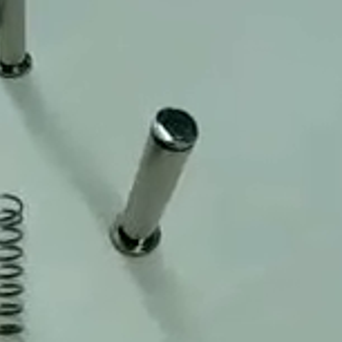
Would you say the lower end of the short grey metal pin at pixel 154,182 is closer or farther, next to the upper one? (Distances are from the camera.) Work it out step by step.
Ends: lower 127,254; upper 180,110
Axis, upper to lower (right, down, forward): [-0.23, 0.56, 0.80]
Result: farther
